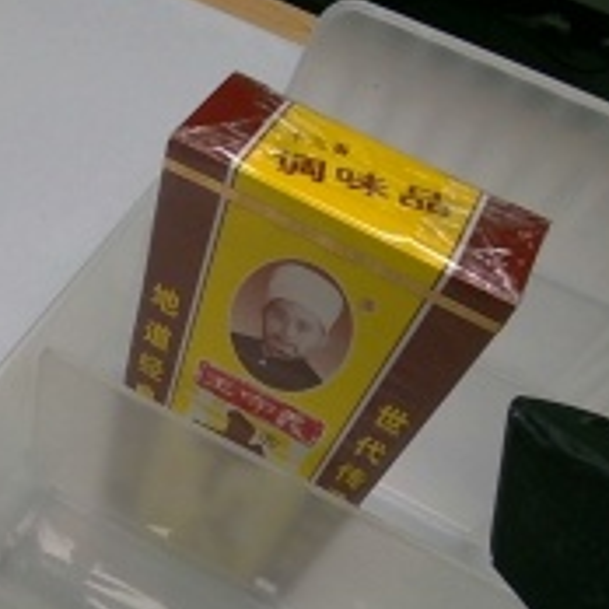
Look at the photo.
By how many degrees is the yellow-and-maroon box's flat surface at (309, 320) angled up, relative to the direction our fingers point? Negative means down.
-29
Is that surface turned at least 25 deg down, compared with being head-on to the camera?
Yes
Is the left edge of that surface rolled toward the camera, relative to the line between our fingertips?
No
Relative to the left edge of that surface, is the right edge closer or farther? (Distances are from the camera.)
Closer
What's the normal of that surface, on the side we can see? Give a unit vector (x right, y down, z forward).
x=-0.35, y=0.57, z=-0.74
